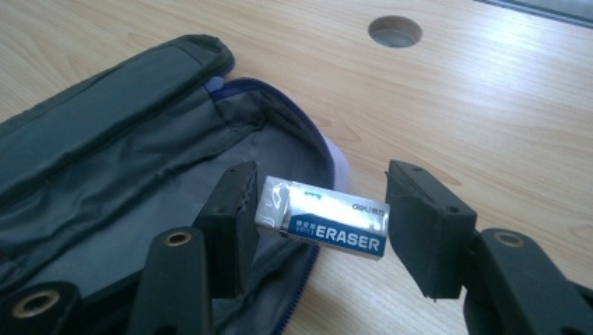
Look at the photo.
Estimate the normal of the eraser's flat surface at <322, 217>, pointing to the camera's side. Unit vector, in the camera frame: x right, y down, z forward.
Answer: [-0.09, -0.39, -0.92]
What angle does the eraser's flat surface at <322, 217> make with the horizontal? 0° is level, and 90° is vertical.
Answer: 9°
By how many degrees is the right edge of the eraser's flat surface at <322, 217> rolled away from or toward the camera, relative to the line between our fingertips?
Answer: 6° toward
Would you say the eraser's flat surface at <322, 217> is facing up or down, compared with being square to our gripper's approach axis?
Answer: Up
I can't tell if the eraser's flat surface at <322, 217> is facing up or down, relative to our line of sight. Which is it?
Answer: Up
